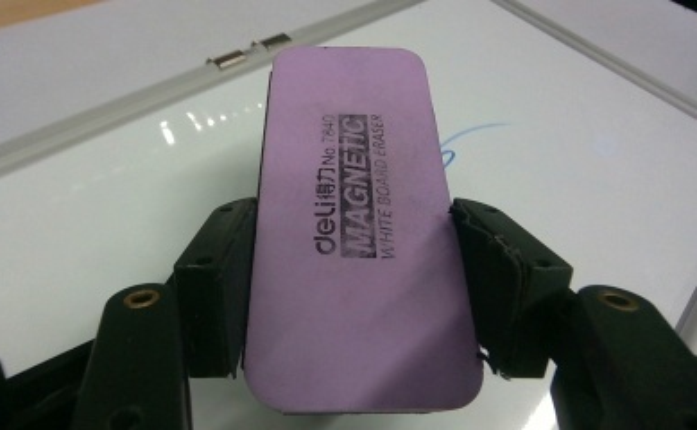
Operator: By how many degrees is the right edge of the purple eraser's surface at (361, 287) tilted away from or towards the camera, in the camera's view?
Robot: 8° away from the camera
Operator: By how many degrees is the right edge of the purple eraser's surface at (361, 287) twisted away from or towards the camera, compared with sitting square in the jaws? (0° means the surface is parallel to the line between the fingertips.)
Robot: 2° away from the camera
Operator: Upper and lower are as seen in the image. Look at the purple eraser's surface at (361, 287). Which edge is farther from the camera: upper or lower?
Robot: the upper edge
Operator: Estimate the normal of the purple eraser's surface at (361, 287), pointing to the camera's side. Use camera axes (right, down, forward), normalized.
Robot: [0.10, -0.39, -0.92]
